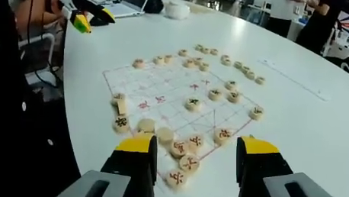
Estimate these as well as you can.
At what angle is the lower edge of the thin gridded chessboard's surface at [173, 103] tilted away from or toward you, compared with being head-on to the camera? 46 degrees toward me.
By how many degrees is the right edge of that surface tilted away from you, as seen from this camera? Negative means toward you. 7
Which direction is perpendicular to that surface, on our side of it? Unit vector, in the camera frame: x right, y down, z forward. [0.09, -0.74, -0.66]
